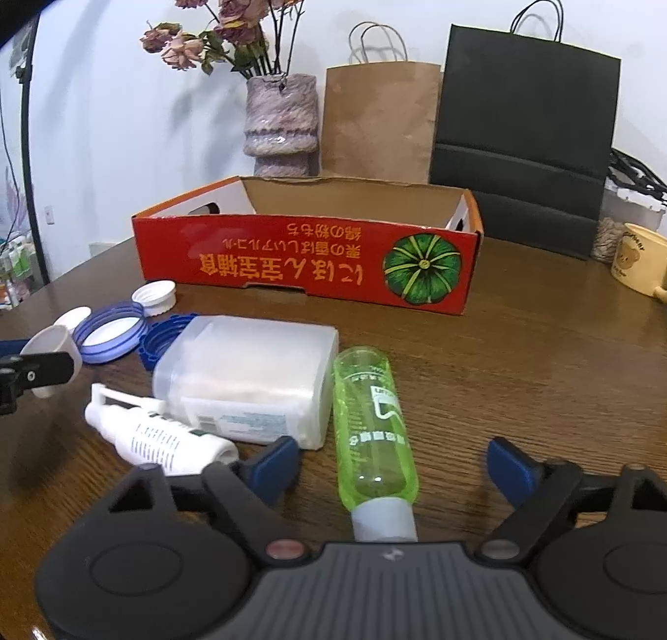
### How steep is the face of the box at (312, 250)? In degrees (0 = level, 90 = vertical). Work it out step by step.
Normal (right, down, forward): (-0.28, 0.52, -0.81)
Up: (-0.01, -0.86, -0.50)
Result: 87 degrees

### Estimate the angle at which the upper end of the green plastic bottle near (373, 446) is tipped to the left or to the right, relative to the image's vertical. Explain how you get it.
Ends: upper (359, 346); lower (389, 545)
Result: 8 degrees left

